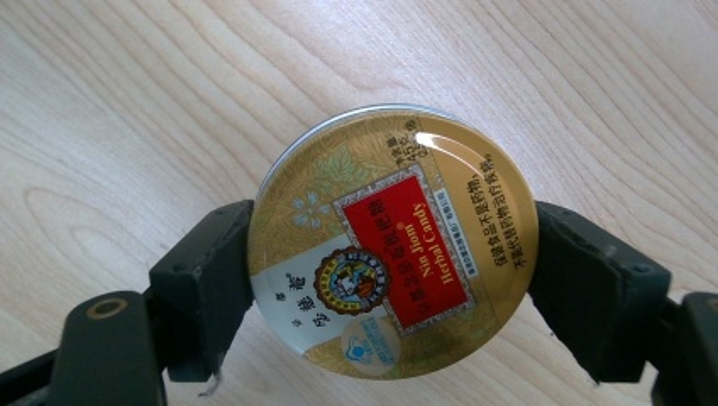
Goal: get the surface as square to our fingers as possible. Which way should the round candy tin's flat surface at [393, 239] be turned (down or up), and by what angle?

Turn it down by 1°.

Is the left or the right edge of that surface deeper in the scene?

The right edge.

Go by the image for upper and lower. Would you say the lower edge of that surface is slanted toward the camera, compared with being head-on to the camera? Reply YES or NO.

NO

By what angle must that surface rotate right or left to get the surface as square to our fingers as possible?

Turn it left by 4°.

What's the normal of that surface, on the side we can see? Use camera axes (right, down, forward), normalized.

x=0.07, y=0.27, z=-0.96

